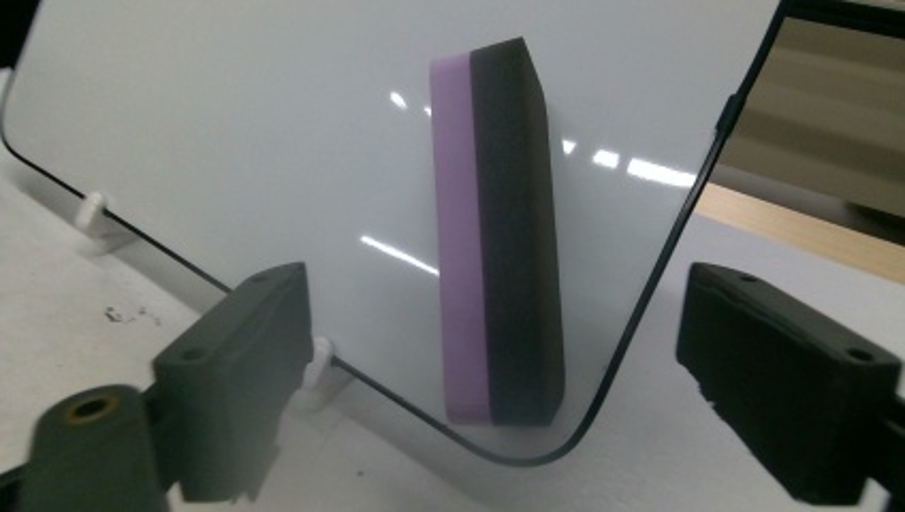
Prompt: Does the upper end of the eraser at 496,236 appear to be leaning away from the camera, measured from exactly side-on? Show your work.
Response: Ends: upper 485,43; lower 506,426
Axis, lower to upper (right, down, forward): [-0.04, -0.99, 0.13]
Result: Yes

